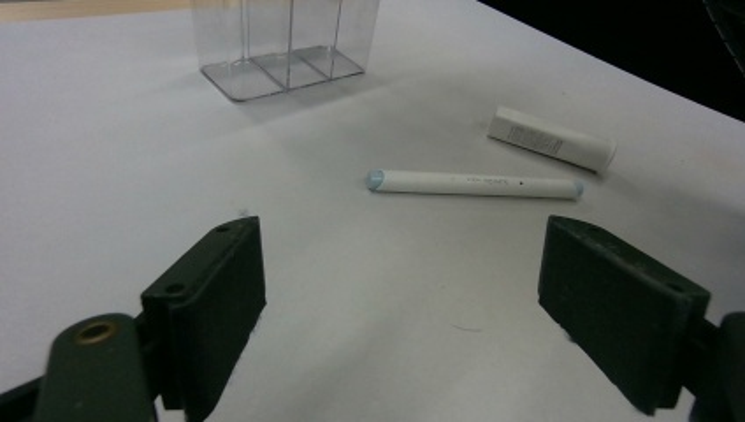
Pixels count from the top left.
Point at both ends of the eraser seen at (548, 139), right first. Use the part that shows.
(611, 161) and (491, 119)
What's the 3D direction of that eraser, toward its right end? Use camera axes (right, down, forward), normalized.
(0.91, 0.38, -0.18)
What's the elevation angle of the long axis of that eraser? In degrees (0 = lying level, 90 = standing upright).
2 deg.
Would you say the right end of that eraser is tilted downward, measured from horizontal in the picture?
Yes.
